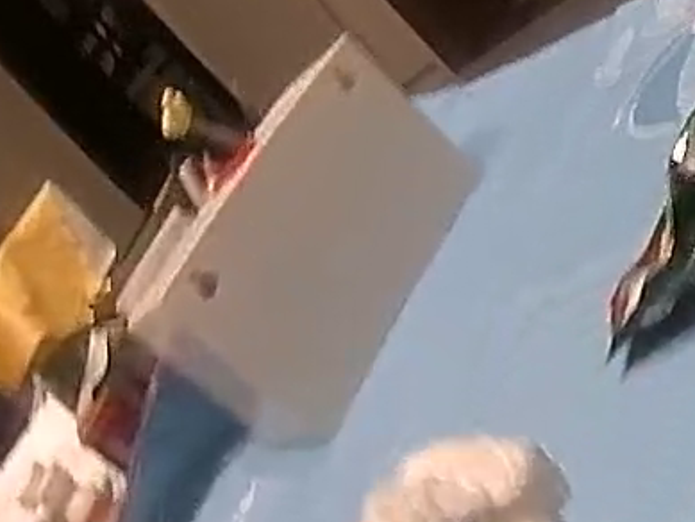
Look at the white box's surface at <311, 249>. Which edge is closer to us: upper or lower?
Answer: lower
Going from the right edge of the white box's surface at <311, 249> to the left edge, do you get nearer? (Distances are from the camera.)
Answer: yep
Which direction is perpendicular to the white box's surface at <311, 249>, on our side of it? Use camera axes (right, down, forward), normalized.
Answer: x=0.39, y=-0.17, z=-0.90
